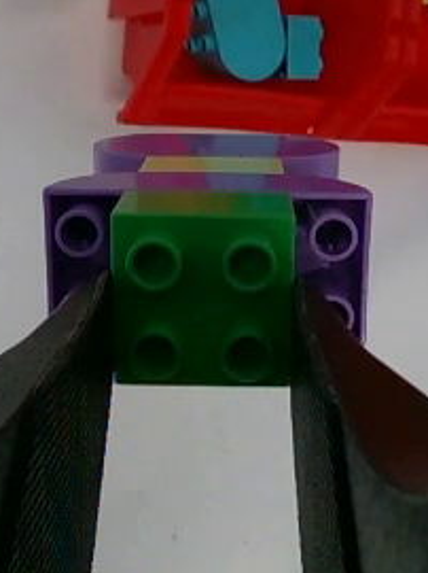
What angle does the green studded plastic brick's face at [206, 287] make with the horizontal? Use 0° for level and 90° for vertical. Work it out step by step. Normal (right, down, forward): (-0.05, 0.26, -0.96)
Up: (0.46, 0.20, -0.86)
Result: 31 degrees.
